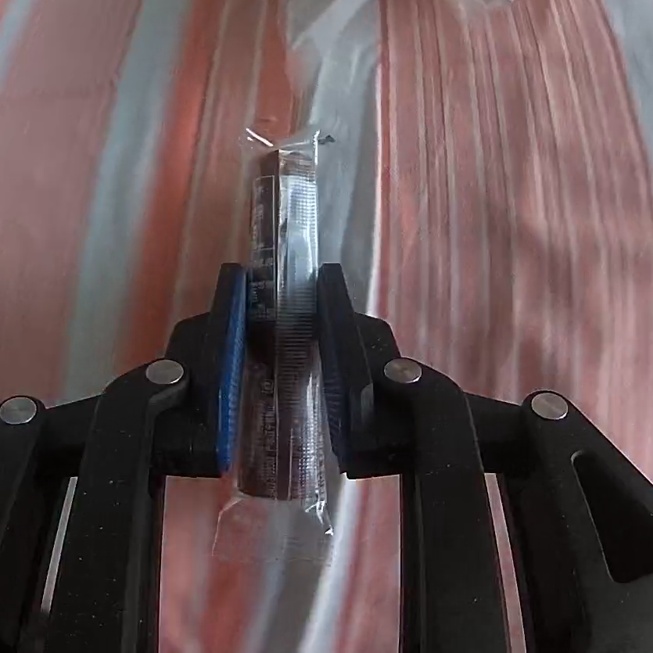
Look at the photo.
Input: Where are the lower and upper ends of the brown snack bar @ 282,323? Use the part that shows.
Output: 281,510 and 283,133
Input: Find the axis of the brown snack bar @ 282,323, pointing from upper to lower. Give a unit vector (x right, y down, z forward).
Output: x=0.02, y=1.00, z=-0.07
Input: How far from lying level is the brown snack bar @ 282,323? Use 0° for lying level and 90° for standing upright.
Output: 1 degree
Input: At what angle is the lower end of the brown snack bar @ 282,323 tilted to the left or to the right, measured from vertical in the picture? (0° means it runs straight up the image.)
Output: 0 degrees
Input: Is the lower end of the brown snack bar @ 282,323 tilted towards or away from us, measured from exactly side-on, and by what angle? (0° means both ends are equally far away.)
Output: 5 degrees towards
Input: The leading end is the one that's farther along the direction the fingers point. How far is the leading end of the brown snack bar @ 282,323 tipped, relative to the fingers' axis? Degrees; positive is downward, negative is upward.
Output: -51
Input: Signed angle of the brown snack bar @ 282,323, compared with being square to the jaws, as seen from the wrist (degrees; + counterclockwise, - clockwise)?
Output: 0
